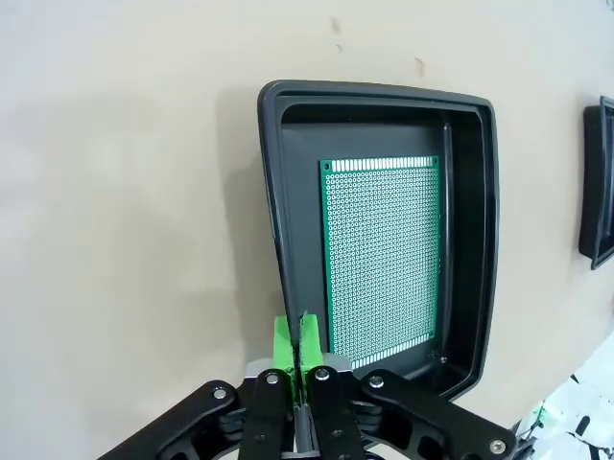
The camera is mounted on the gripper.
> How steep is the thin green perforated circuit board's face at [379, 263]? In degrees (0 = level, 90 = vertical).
3°
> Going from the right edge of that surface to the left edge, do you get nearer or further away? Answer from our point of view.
Nearer
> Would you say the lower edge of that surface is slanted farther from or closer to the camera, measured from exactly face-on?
Farther
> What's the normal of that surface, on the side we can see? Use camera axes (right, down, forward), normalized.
[0.36, 0.16, -0.92]
